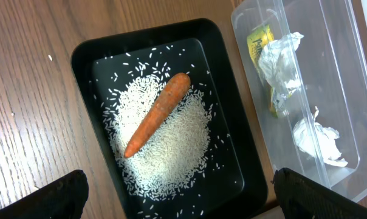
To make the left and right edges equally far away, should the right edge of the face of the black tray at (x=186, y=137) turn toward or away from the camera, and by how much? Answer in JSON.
{"turn": "toward", "degrees": 21}
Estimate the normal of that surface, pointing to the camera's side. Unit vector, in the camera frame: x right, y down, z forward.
[0.35, -0.04, -0.94]
